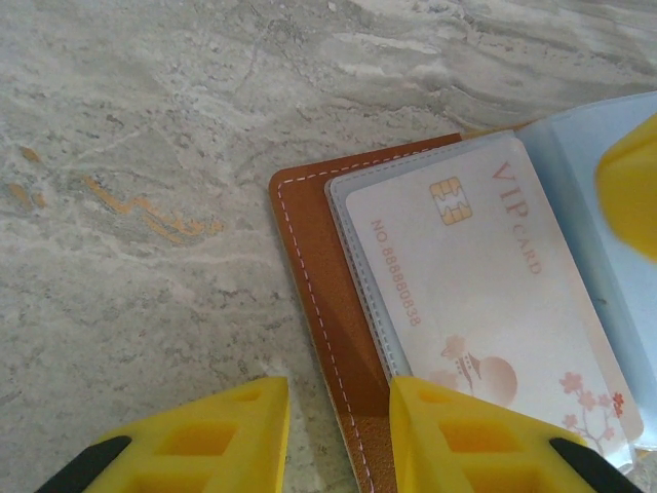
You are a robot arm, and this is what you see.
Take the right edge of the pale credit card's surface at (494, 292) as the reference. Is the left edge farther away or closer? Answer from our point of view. closer
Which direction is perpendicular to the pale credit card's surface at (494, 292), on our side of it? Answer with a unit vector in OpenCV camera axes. x=0.16, y=-0.15, z=-0.97
